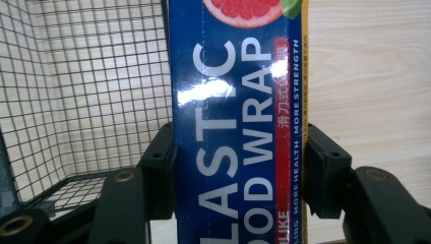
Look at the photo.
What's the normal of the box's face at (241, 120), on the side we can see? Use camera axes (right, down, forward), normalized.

[-0.07, 0.07, -0.99]

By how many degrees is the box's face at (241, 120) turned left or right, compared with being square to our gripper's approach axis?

left by 4°

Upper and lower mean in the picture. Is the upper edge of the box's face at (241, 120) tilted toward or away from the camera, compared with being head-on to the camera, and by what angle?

toward by 4°

